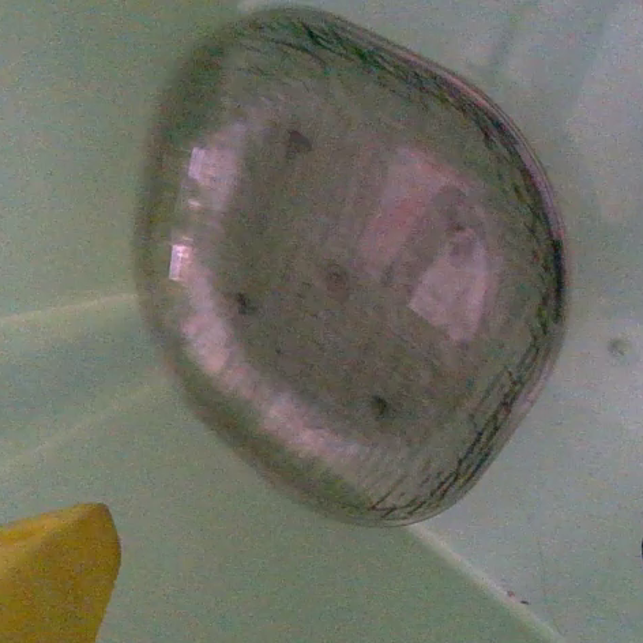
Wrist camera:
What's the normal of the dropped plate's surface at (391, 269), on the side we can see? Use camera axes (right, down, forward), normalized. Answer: (-0.55, 0.26, -0.79)
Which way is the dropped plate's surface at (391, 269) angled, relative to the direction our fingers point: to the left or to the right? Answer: to the left
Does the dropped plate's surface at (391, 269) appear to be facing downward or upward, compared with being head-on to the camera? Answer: downward
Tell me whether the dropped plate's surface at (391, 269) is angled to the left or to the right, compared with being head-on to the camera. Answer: to the left
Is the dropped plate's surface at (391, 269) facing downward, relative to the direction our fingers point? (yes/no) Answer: no
